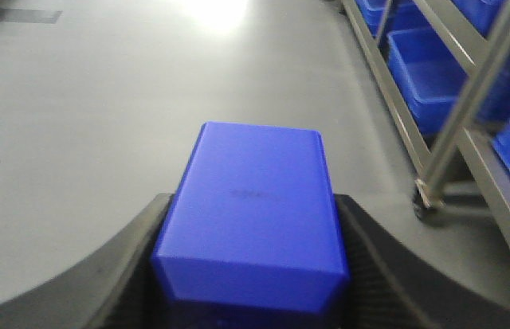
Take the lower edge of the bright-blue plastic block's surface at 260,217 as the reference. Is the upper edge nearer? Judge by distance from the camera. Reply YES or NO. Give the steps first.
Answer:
Normal (right, down, forward): x=0.01, y=-0.88, z=-0.48
Result: NO
